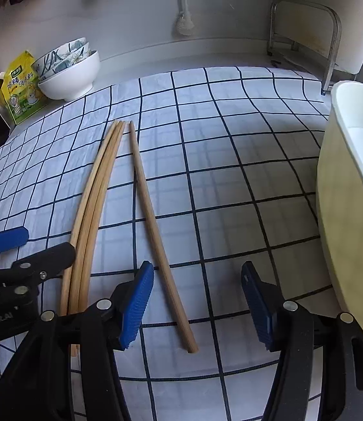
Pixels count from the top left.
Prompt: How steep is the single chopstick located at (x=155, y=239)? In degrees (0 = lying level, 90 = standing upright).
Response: 0°.

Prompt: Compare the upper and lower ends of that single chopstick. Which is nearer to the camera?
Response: Lower.

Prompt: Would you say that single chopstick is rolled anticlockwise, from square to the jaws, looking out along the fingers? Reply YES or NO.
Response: YES

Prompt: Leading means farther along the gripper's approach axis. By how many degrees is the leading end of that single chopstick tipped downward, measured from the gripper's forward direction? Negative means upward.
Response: -47

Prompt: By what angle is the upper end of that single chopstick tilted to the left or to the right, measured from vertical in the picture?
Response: 15° left.

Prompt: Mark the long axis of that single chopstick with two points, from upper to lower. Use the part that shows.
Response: (x=129, y=122) and (x=193, y=353)

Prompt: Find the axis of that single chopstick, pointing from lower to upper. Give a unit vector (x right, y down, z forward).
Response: [-0.29, -0.81, 0.51]

